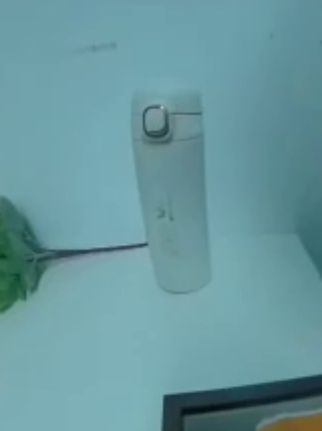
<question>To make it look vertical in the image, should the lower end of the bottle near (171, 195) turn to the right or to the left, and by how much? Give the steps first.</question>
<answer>Ends: lower (184, 292); upper (164, 90)
Result: turn it 5 degrees left</answer>
